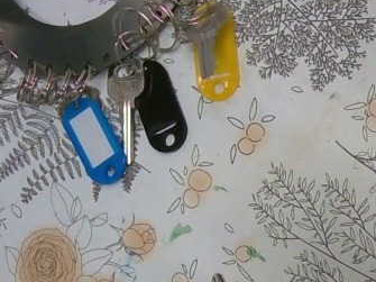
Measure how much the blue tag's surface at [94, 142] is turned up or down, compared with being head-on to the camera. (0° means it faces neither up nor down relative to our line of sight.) 16° up.
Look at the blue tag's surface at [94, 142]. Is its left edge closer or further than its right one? Further.
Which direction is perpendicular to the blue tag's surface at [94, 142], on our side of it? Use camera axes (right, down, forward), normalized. (-0.49, -0.24, -0.84)
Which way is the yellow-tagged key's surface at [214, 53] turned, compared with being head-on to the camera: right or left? Left.
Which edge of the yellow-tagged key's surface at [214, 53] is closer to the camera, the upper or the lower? The lower edge.
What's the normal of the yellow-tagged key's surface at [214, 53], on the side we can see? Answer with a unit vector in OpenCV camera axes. (-0.51, -0.23, -0.83)
